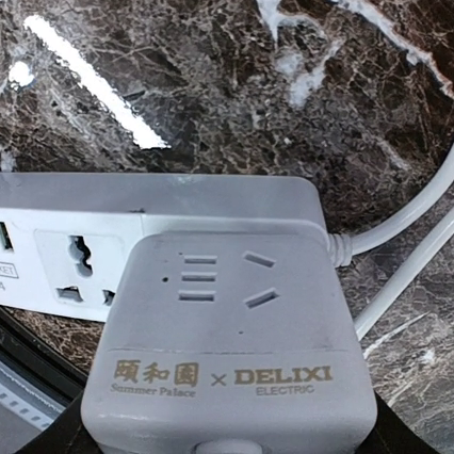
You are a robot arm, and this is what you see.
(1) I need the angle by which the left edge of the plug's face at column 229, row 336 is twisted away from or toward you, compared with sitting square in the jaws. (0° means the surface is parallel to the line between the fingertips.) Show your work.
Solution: Normal (right, down, forward): x=0.00, y=-0.83, z=-0.56
Line between the fingertips: x=1.00, y=-0.01, z=-0.01
Result: toward by 1°
